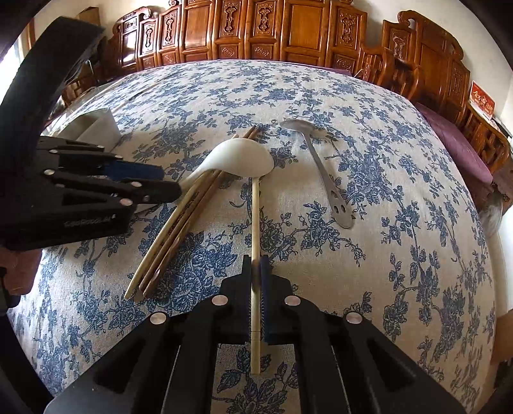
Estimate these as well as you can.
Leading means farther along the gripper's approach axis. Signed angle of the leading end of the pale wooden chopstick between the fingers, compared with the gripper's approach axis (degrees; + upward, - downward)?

42

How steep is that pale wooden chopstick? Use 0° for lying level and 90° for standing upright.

1 degree.

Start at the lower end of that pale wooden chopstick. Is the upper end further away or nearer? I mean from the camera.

Further away.

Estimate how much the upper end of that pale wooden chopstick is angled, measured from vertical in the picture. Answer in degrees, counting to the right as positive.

0

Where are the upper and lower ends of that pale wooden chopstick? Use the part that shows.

<255, 177> and <256, 374>

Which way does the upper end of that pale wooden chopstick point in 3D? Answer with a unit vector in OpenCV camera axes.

x=0.00, y=-0.81, z=0.58

